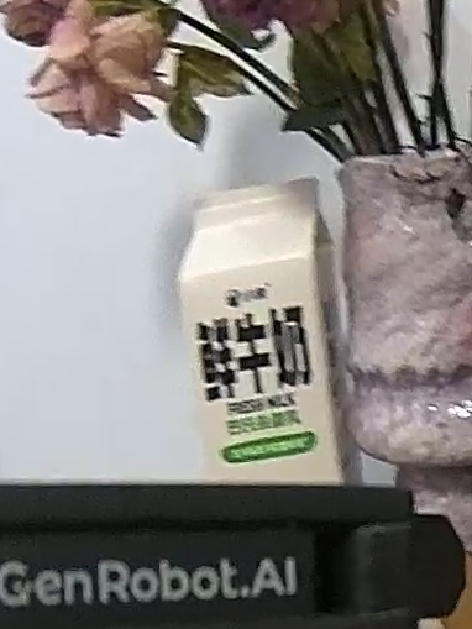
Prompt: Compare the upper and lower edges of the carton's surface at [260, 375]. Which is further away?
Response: the lower edge

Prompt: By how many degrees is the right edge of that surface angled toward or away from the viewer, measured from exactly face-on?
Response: 13 degrees toward the viewer

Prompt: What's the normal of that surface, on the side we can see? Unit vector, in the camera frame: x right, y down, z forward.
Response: [-0.25, 0.11, -0.96]

